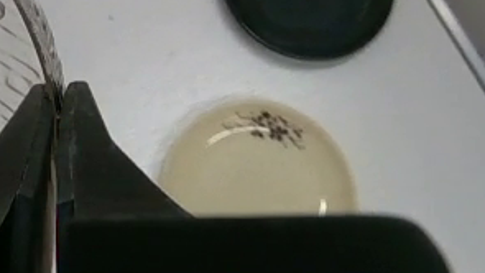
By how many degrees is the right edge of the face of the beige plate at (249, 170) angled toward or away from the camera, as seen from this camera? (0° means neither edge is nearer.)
9° away

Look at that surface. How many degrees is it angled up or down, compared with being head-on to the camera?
7° up

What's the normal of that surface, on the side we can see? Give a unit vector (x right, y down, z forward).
(0.15, -0.16, -0.97)

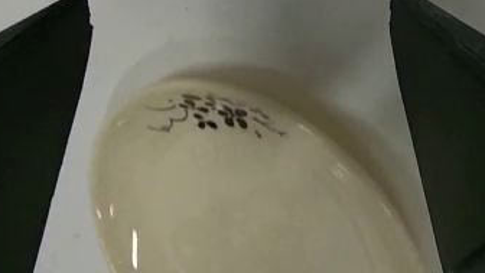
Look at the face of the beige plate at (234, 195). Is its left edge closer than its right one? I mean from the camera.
no

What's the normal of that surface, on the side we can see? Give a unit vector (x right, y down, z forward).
(-0.54, 0.50, -0.67)

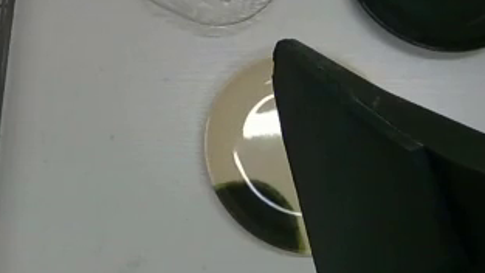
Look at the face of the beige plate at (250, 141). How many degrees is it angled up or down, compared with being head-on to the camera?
8° up

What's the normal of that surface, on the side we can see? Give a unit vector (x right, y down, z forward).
(0.00, -0.15, -0.99)

